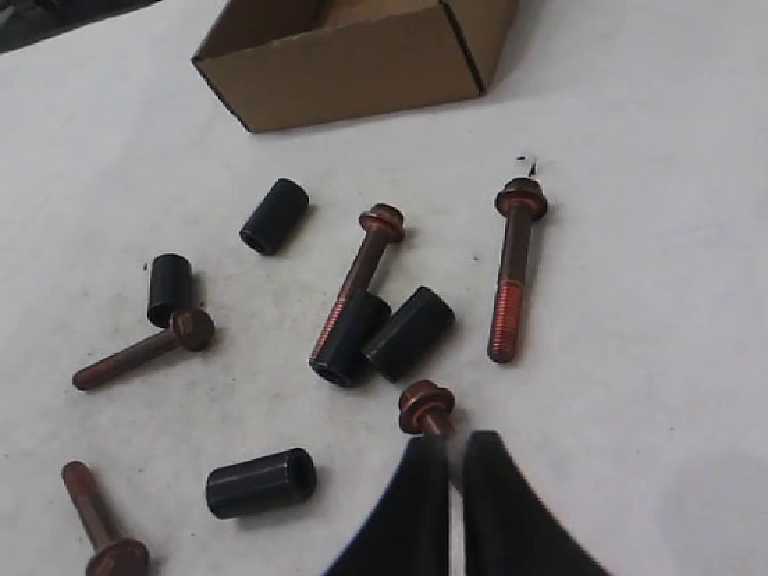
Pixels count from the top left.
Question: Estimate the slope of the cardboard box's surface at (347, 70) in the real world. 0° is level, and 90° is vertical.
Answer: 88 degrees

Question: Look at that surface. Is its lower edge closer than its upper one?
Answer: No

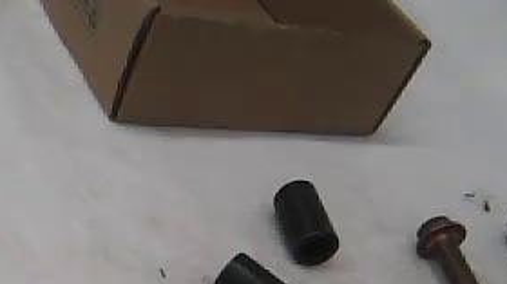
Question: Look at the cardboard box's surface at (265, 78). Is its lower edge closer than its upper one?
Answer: No

